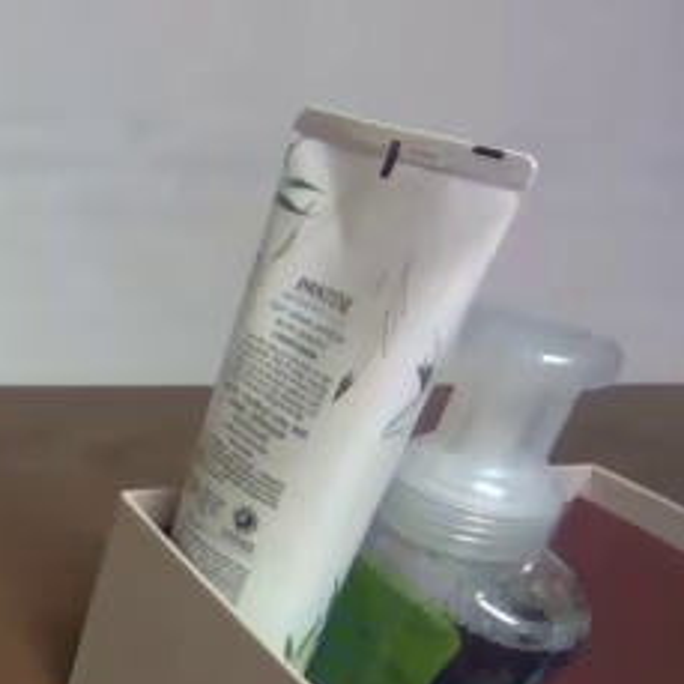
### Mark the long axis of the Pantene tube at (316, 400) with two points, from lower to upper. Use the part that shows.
(227, 645) and (417, 119)

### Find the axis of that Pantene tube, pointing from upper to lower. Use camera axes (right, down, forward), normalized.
x=-0.26, y=0.95, z=0.15

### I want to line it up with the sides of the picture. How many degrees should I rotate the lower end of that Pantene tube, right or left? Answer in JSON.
{"turn": "right", "degrees": 20}

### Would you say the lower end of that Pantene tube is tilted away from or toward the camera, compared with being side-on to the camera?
Away

